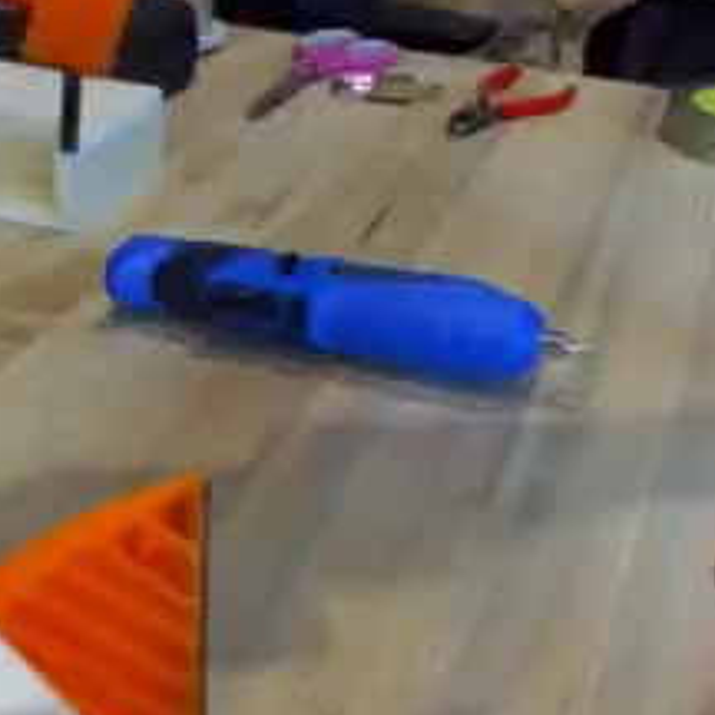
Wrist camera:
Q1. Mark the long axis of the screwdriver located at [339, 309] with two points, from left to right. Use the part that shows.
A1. [106, 267] and [583, 354]

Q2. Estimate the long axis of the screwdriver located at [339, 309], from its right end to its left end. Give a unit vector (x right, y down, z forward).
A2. (-0.95, -0.19, 0.24)

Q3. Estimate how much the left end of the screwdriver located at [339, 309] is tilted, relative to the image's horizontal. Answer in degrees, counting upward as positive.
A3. 10

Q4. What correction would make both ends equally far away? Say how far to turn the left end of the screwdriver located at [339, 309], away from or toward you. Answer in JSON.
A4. {"turn": "toward", "degrees": 16}

